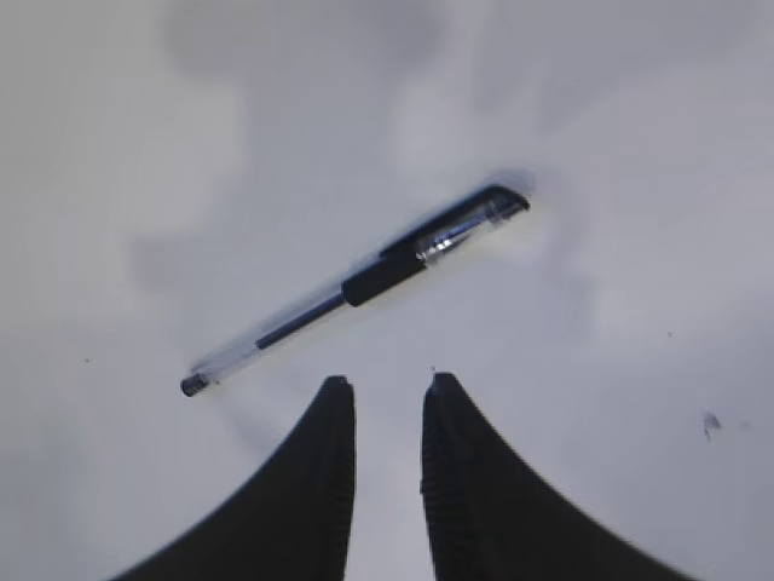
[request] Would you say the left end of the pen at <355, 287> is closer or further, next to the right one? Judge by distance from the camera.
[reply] further
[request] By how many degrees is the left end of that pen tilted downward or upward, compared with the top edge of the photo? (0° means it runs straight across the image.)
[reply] 31° downward
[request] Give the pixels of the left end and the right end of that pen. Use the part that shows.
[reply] <182, 391> and <520, 189>
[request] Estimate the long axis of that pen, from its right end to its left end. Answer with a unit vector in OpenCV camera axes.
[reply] [-0.77, 0.44, 0.46]
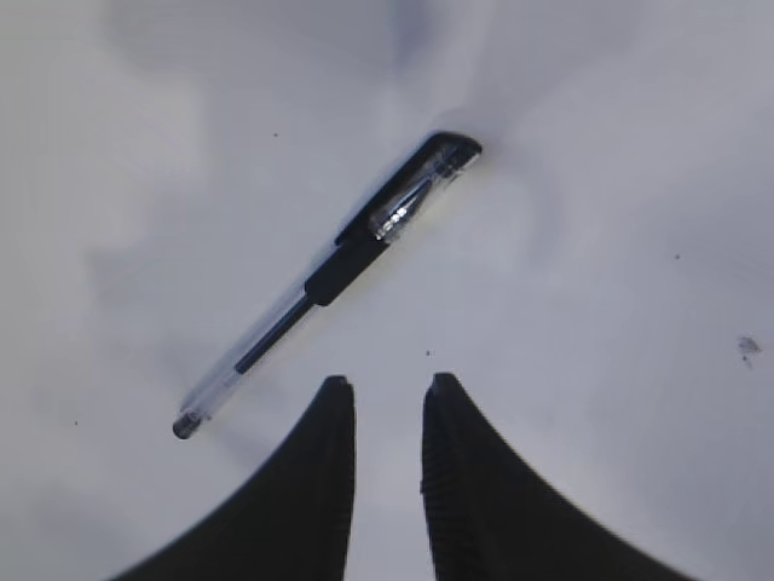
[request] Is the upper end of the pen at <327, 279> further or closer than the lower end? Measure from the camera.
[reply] closer
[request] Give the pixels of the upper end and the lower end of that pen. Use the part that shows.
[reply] <468, 133> and <175, 434>
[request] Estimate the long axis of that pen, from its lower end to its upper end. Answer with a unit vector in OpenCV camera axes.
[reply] [0.63, -0.58, -0.52]
